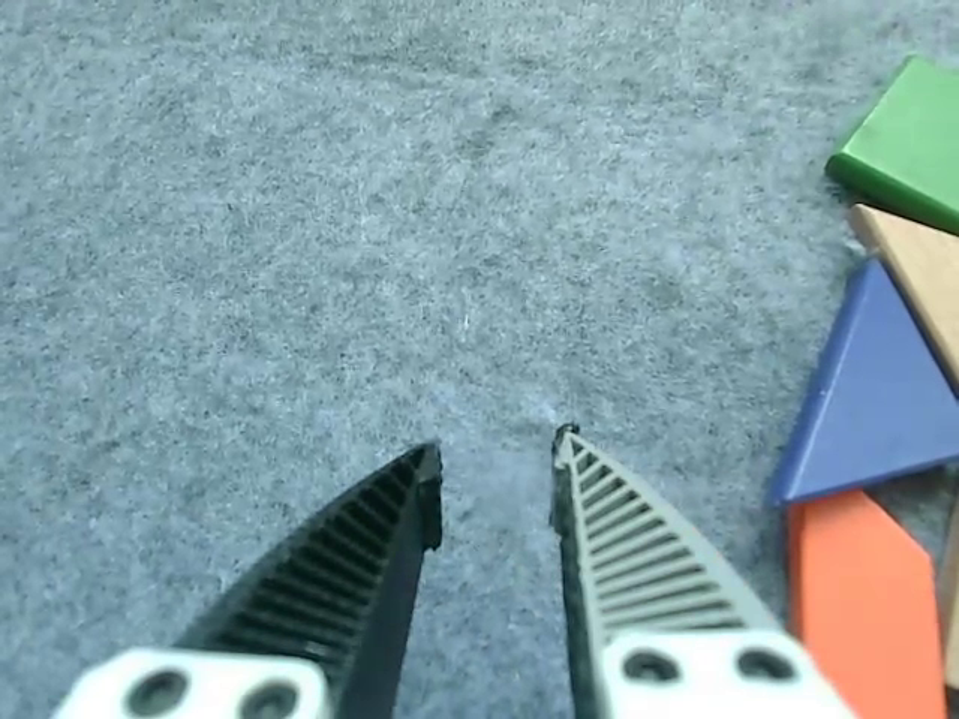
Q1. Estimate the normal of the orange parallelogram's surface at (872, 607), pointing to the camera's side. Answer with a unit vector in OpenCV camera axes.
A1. [-0.11, -0.41, -0.90]

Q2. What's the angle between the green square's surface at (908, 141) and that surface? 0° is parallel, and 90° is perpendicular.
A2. 7°.

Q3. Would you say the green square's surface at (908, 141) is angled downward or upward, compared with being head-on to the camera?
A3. Up.

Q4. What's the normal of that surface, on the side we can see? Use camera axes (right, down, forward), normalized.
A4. [-0.17, -0.31, -0.93]

